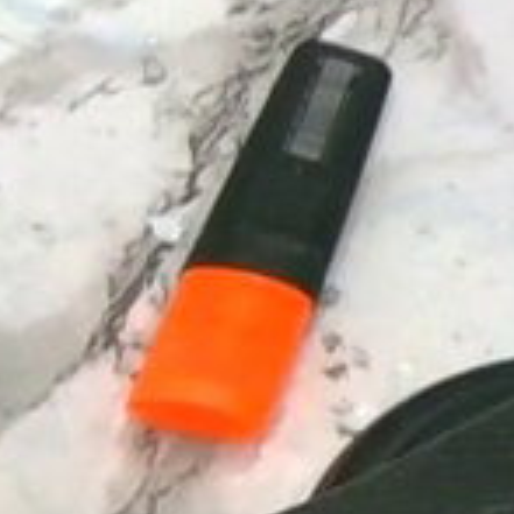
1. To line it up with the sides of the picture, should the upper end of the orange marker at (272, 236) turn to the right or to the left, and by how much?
Turn it 23 degrees to the left
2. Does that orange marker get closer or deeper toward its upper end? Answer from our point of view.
Deeper
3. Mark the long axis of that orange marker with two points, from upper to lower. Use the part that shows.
(350, 50) and (189, 435)
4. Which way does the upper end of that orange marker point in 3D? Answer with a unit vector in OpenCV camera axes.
[0.28, -0.79, 0.54]
